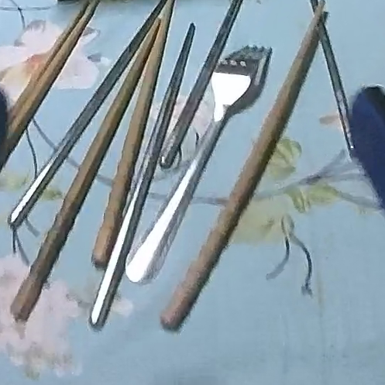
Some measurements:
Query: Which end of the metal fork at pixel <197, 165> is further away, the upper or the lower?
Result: upper
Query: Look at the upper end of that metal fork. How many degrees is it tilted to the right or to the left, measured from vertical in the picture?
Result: 27° right
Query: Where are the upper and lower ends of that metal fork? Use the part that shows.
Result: <256, 42> and <134, 282>
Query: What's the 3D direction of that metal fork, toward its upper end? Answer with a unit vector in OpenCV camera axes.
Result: [0.38, -0.80, 0.46]
